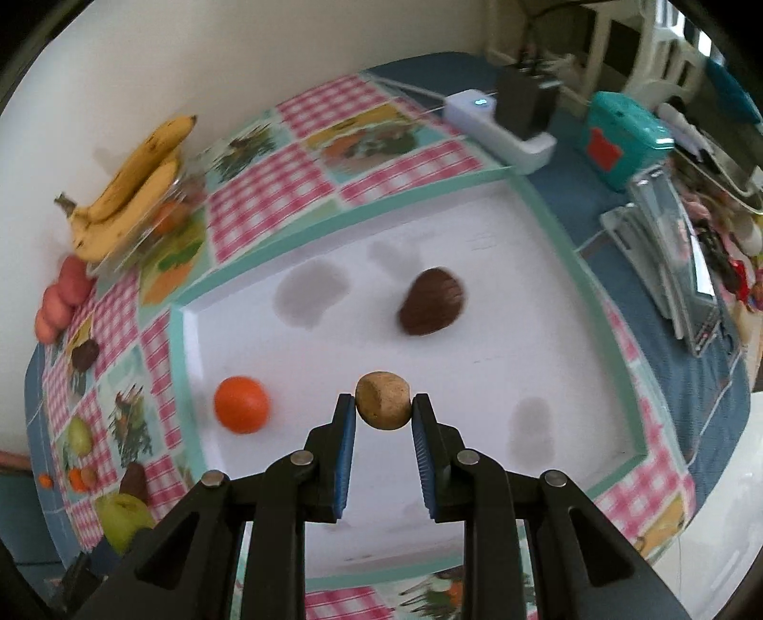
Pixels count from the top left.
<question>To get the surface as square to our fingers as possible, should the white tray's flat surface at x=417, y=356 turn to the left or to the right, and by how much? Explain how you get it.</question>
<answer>Normal (right, down, forward): [-0.14, -0.32, -0.94]
Fingers: [-0.01, -0.20, 0.98]
Result: Turn it 10 deg to the right.</answer>
